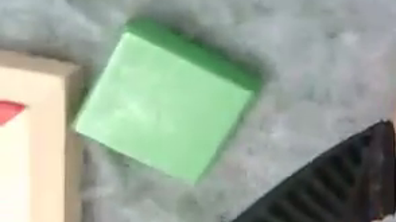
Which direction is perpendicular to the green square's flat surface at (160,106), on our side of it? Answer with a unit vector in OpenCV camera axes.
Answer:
(-0.35, 0.43, -0.84)
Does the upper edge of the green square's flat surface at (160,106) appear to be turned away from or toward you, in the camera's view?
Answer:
Toward.
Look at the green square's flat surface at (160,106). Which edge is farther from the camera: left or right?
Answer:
Left.
